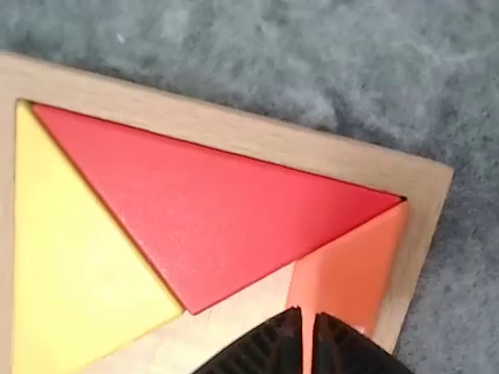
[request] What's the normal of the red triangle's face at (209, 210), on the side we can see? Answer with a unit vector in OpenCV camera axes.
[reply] x=-0.20, y=0.20, z=-0.96
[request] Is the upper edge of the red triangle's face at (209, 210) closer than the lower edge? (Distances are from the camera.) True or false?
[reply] true
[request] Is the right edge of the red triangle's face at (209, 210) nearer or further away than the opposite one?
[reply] nearer
